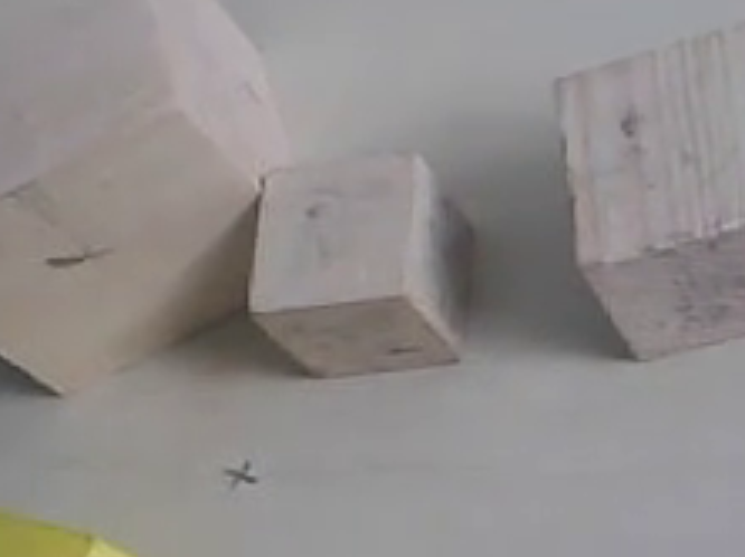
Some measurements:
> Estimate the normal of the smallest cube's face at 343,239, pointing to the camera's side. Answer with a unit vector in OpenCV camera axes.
(-0.41, -0.45, -0.79)
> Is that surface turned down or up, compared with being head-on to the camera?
Up
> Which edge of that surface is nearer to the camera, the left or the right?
Right
